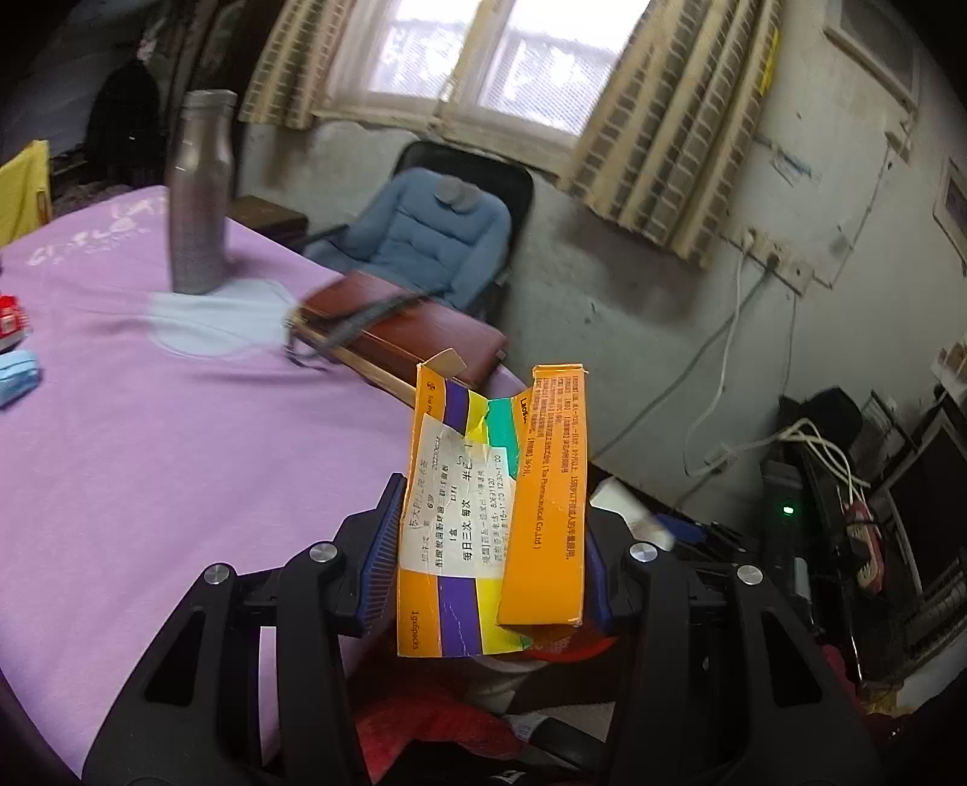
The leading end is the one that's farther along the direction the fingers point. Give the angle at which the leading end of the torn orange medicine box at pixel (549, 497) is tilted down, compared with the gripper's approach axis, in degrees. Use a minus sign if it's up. -27
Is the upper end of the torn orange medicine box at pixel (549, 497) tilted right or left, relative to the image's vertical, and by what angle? 5° right
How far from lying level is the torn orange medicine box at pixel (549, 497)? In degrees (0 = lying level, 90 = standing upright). 6°
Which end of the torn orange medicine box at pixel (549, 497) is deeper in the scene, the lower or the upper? the upper end
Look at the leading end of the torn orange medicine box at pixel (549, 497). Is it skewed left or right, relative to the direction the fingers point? right
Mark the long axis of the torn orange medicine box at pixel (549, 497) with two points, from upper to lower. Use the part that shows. (558, 363) and (534, 629)
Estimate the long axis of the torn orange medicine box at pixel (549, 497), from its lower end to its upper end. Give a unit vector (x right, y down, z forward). (0.18, -0.67, 0.72)
